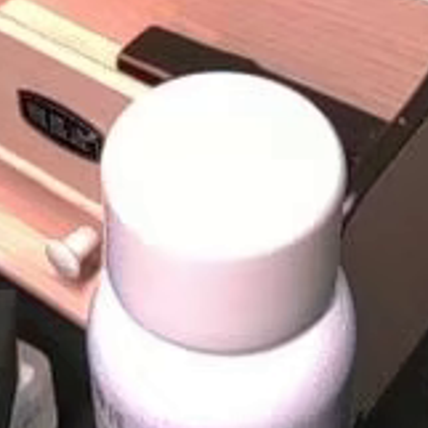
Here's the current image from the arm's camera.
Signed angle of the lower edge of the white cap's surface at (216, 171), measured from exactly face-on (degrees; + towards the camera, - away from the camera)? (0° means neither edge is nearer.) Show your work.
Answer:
Normal (right, down, forward): [0.02, -0.56, -0.83]
Result: 37
